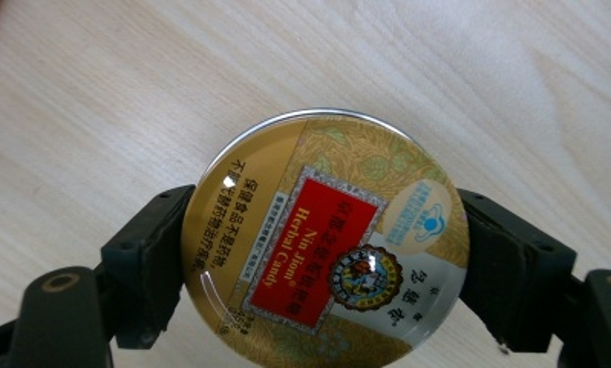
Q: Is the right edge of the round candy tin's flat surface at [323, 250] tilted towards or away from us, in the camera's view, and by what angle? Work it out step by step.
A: Normal (right, down, forward): x=0.01, y=0.22, z=-0.98
Result: 4° away from us
